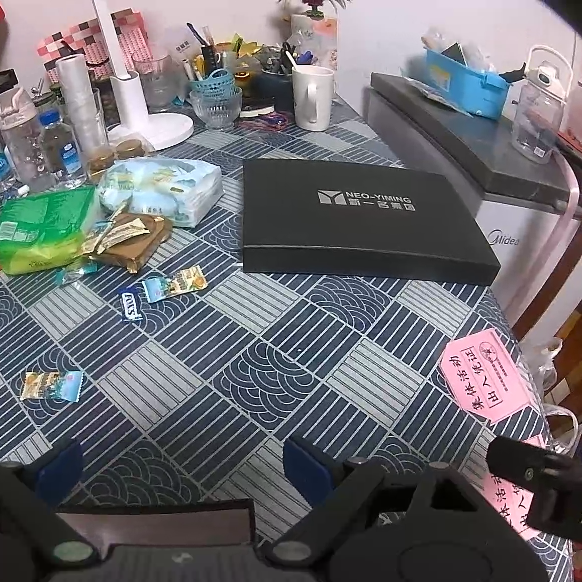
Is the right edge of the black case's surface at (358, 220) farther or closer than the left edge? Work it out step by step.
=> Normal (right, down, forward): x=0.09, y=-0.67, z=-0.74
Result: Farther
